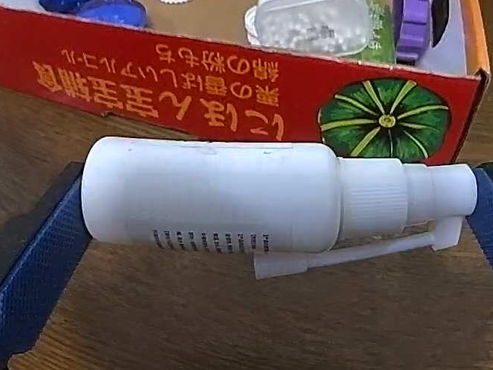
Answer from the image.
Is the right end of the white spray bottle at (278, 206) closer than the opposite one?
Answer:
No
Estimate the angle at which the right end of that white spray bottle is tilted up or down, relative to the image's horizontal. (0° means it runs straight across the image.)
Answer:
3° down
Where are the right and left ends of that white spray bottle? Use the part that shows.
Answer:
(476, 205) and (81, 185)
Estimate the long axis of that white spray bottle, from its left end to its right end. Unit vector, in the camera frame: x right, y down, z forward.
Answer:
(0.99, 0.07, 0.10)
